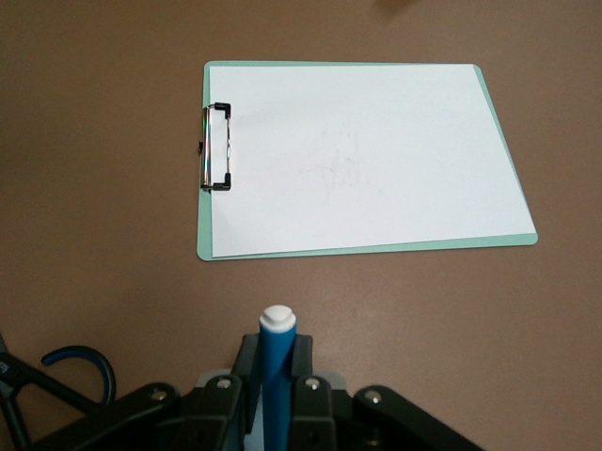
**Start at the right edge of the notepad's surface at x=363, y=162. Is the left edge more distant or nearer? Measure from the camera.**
Nearer

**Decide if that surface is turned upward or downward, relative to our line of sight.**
Upward

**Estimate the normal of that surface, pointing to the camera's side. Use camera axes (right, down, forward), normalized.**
[0.09, -0.39, -0.92]

